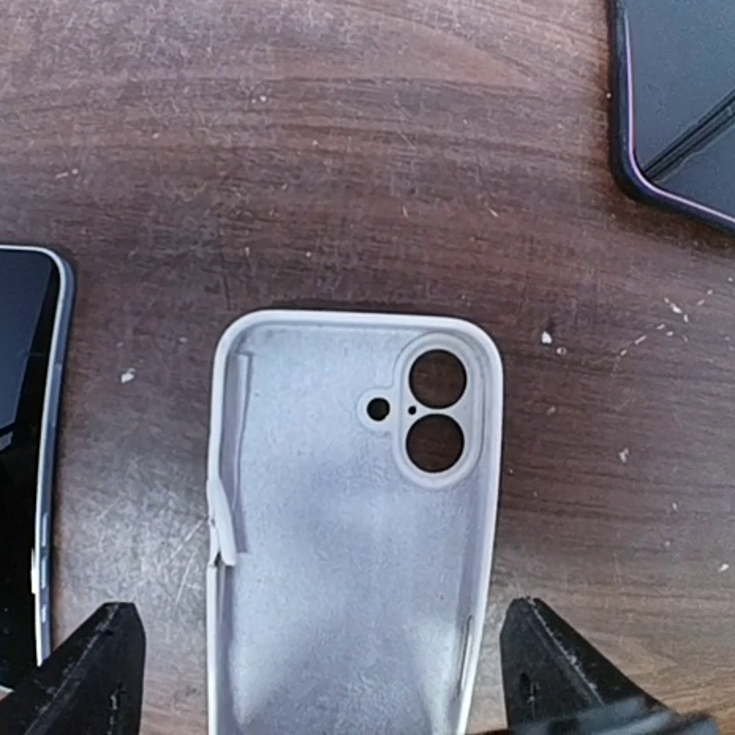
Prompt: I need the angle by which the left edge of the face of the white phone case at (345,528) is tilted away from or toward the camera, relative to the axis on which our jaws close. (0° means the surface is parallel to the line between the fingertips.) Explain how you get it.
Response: Normal (right, down, forward): x=0.08, y=-0.02, z=-1.00
Line between the fingertips: x=1.00, y=-0.02, z=0.08
Result: 0°

